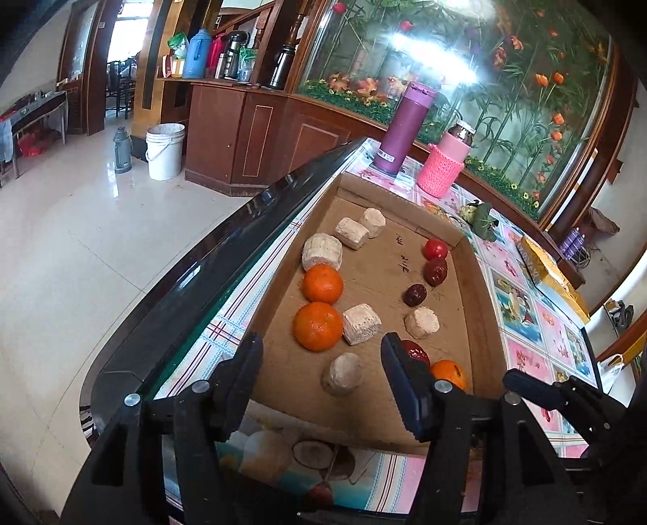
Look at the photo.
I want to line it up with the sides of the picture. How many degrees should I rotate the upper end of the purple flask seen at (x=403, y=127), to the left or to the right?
turn it to the left by 24°
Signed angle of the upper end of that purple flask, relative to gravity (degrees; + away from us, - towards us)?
0
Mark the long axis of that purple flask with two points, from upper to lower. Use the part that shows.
(x=423, y=84) and (x=383, y=171)
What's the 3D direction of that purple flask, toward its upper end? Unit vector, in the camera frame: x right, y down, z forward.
(0.29, -0.70, -0.65)
